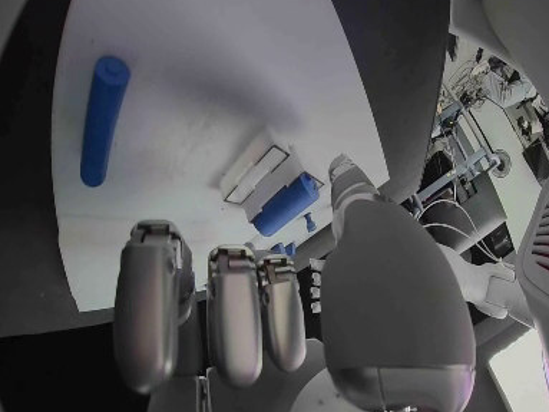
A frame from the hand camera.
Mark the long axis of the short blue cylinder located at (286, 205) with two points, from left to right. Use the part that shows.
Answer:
(257, 229) and (315, 181)
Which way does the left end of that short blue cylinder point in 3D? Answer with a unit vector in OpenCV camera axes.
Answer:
[-0.74, 0.51, 0.44]
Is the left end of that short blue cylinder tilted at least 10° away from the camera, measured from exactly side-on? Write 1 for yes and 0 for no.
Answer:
1
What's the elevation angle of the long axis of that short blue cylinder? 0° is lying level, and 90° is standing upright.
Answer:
1°
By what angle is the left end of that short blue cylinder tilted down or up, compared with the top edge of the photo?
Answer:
40° down
